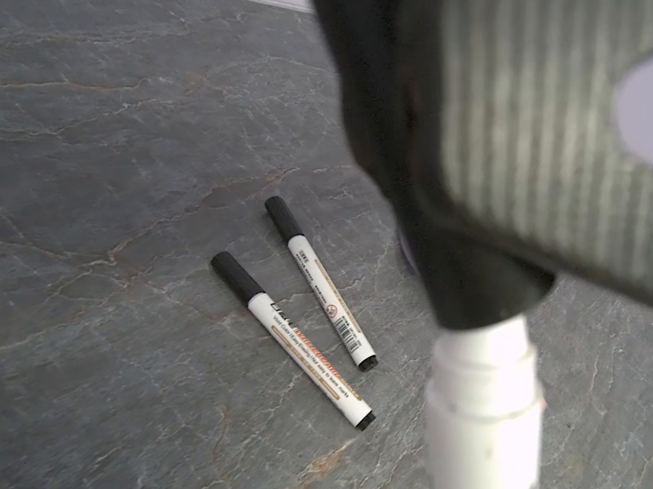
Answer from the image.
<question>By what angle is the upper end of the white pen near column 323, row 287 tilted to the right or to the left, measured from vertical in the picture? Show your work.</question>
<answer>Ends: upper column 270, row 197; lower column 370, row 369
Result: 30° left.</answer>
